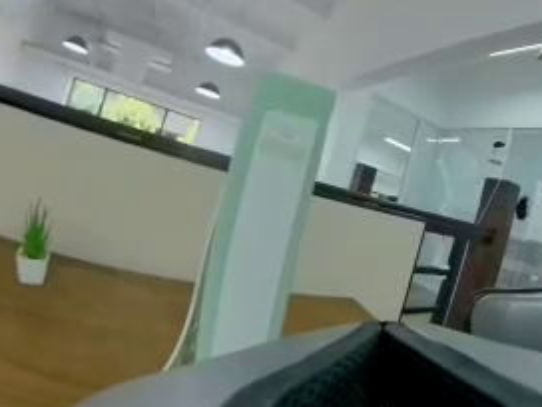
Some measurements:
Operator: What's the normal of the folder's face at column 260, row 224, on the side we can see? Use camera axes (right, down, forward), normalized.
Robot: x=-0.09, y=0.02, z=-1.00
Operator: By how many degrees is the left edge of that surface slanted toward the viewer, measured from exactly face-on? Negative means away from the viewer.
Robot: -7
